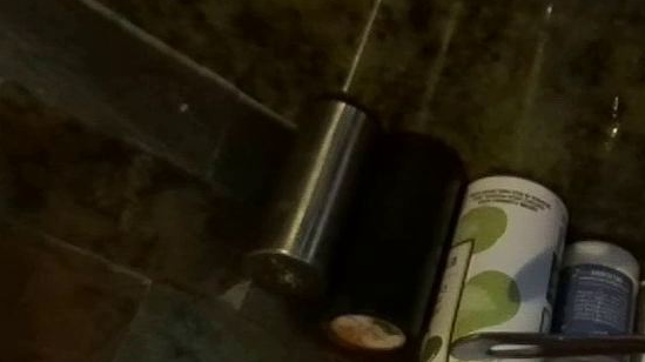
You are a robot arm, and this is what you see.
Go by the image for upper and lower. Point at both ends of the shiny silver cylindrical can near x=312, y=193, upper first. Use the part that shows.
x=343, y=95 and x=282, y=293
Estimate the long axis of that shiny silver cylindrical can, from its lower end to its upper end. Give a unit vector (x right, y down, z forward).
x=0.24, y=-0.79, z=0.57
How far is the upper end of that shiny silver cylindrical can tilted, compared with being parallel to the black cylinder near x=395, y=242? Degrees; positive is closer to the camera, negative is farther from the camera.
-2
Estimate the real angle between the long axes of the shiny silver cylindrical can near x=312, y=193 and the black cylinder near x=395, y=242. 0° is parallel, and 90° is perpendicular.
4°
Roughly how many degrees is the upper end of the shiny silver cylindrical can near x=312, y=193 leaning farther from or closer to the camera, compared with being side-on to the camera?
34° farther
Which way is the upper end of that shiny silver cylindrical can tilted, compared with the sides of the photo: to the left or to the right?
Right
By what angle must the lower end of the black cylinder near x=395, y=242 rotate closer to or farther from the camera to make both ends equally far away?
Turn it 30° farther from the camera
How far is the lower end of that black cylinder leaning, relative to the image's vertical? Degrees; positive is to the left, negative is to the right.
10
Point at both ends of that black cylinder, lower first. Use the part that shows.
x=376, y=351 and x=414, y=133
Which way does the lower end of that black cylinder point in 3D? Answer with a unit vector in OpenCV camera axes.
x=-0.19, y=0.82, z=-0.53
